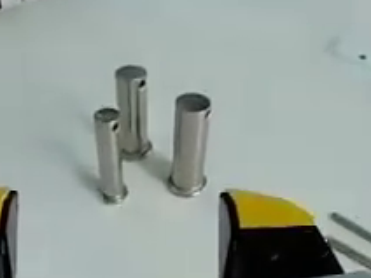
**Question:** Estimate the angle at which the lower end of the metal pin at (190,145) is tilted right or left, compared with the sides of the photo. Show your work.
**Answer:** Ends: lower (187,196); upper (192,93)
Result: 3° left

